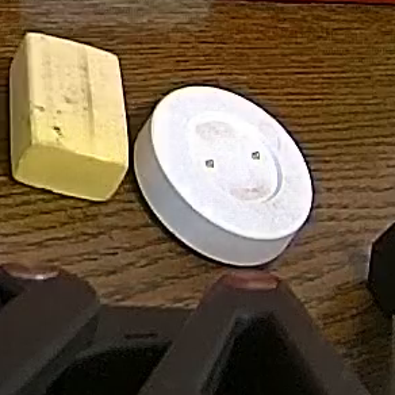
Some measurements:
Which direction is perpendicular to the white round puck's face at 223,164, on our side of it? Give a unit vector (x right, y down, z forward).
[0.48, -0.62, -0.62]

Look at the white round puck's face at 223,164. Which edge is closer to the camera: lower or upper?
Lower.

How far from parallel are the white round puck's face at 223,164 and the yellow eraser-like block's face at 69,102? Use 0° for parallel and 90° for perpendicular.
1 degree.

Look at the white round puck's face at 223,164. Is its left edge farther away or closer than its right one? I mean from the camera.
Closer.

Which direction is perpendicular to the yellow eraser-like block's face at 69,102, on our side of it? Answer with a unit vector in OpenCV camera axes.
[0.47, -0.62, -0.63]

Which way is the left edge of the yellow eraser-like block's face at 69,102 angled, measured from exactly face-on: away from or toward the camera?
Toward.

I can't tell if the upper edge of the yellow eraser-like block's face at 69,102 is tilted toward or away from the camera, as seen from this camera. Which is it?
Away.

